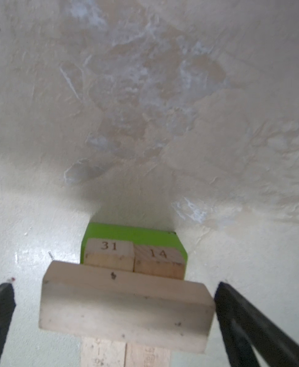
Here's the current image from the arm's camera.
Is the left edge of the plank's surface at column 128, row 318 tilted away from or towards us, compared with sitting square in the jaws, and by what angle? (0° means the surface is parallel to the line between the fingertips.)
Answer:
2 degrees away
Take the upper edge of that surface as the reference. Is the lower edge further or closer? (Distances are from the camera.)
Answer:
further
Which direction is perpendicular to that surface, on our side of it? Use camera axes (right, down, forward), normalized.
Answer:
(0.13, 0.19, -0.97)
